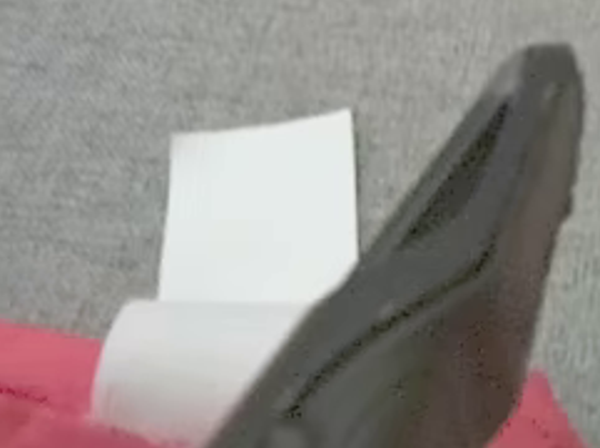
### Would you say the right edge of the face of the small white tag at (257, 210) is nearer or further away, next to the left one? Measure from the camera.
Nearer

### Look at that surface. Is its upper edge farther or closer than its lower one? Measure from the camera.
Farther

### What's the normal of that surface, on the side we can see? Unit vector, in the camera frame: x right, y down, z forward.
[-0.19, -0.57, -0.80]

